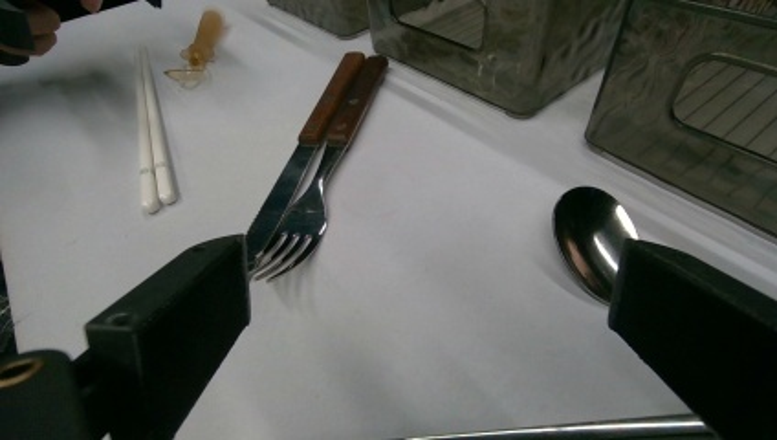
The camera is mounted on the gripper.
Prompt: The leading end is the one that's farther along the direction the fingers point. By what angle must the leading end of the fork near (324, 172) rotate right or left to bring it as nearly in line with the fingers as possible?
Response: turn it left by 16 degrees

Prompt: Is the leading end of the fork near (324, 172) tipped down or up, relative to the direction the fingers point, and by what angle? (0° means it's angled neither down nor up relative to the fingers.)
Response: up by 36 degrees

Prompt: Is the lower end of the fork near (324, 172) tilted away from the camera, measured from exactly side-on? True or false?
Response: false

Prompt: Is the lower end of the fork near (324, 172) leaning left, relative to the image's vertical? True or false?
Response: true

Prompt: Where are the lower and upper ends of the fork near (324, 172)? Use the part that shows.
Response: (273, 287) and (377, 54)

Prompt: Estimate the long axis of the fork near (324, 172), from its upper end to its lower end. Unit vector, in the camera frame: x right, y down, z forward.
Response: x=-0.23, y=0.79, z=-0.58

